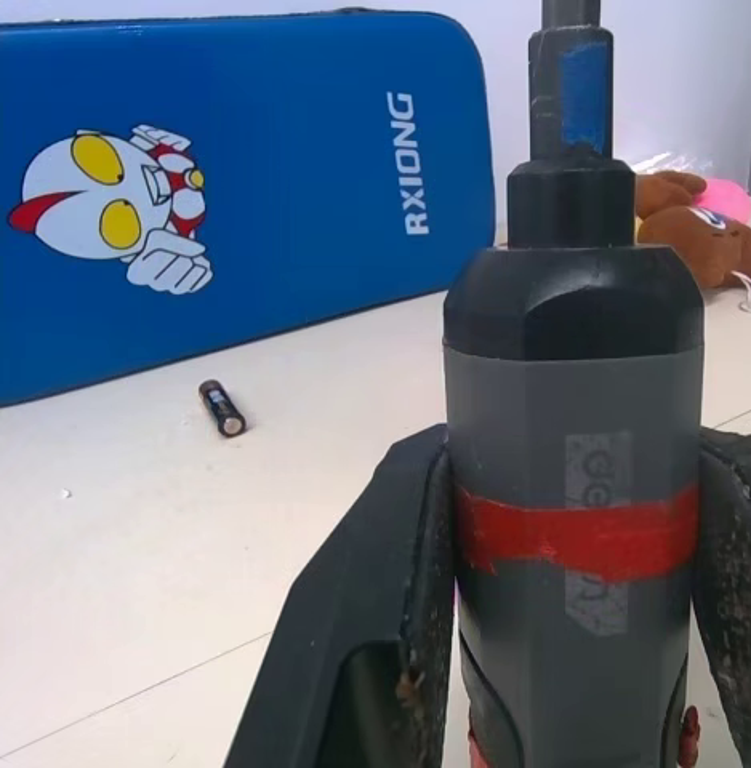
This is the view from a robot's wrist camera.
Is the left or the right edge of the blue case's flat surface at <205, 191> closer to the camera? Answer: The left edge.
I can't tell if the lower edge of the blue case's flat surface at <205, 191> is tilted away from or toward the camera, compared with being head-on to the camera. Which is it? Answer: Away from the camera.
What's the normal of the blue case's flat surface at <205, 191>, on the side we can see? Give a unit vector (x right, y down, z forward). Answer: (0.40, 0.39, -0.83)
